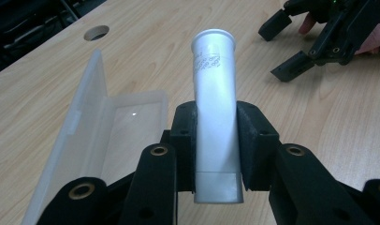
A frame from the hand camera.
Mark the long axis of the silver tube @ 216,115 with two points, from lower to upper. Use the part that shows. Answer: 221,203 and 211,29
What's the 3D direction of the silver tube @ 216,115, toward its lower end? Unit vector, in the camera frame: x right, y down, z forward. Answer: x=0.01, y=0.93, z=-0.36
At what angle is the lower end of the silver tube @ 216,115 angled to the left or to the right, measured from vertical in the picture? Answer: 3° to the right
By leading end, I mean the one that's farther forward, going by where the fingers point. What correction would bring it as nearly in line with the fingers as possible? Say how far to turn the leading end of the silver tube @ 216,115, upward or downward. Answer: turn it 52° downward
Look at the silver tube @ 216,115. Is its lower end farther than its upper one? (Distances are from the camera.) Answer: no
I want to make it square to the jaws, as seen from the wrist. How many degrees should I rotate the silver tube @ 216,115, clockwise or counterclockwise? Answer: turn it 1° clockwise
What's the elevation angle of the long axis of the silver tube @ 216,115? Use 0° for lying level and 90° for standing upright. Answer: 15°
